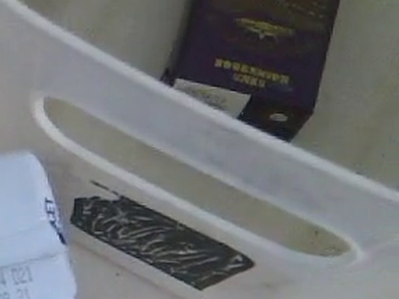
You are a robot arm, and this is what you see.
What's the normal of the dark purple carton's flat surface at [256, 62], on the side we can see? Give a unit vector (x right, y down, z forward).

[0.21, -0.37, -0.91]

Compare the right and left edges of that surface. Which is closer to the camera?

left

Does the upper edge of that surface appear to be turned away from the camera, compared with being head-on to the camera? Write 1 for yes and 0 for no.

1

